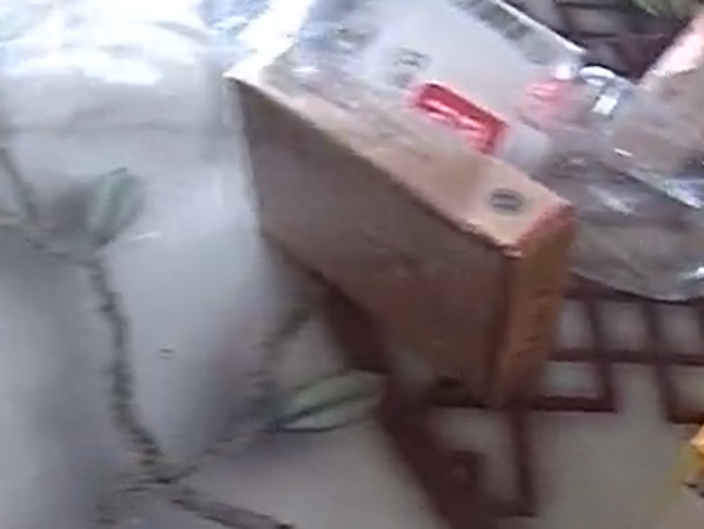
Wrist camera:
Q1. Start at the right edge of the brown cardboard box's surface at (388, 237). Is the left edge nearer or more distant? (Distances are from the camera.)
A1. More distant

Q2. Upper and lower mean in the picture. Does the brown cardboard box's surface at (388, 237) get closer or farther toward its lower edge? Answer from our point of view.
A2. Farther

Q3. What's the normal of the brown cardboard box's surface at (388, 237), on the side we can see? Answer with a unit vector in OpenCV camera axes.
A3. x=-0.71, y=0.51, z=-0.49

